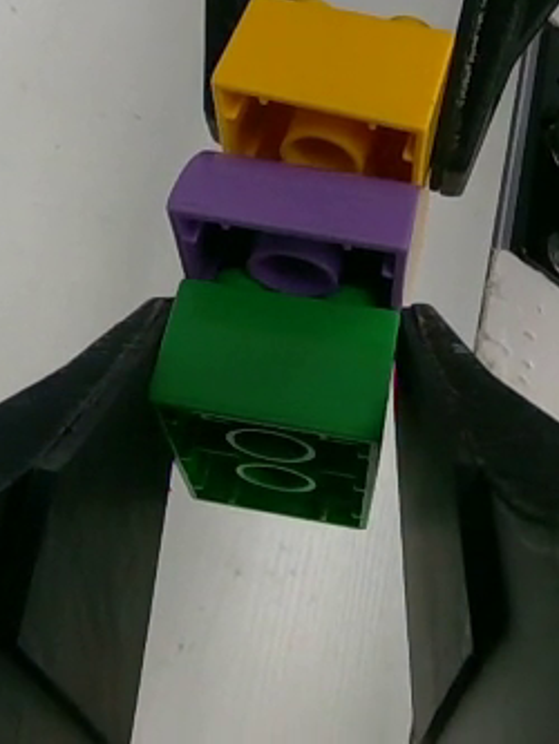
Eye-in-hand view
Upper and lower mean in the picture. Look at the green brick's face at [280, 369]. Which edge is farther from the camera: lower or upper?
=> Upper.
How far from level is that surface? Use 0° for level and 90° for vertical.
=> 39°.
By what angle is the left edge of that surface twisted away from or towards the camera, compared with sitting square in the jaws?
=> 2° away.
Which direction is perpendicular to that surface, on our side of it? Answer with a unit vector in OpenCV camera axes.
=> (-0.07, -0.35, -0.93)
